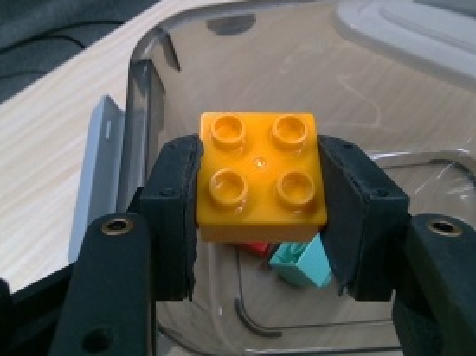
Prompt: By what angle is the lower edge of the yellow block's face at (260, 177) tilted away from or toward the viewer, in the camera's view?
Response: Toward the viewer by 31°.

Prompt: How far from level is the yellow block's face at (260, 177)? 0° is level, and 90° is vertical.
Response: 5°.

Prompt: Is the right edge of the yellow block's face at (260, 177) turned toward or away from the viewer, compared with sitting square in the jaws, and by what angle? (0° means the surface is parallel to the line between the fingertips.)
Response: 0°.

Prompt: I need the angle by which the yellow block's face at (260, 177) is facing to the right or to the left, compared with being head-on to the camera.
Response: To the right by 5°.

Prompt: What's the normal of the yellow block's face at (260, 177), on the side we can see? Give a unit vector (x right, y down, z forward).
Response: [0.03, -0.51, -0.86]

